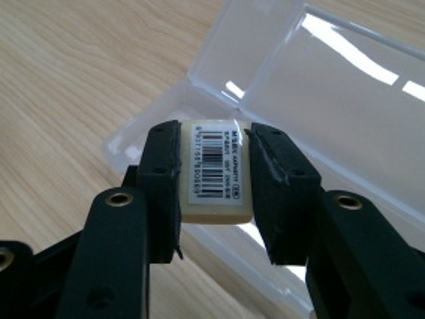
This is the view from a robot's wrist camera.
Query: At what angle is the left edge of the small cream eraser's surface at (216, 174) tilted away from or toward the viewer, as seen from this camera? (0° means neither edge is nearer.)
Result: 7° toward.
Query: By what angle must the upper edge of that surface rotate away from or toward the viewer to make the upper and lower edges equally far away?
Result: Turn it 19° toward the viewer.
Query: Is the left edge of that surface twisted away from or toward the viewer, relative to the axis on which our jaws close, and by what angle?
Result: 2° toward.
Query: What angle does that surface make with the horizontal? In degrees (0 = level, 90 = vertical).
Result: 12°.
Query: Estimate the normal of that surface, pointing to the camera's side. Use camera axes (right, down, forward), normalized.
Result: (0.11, -0.37, -0.92)
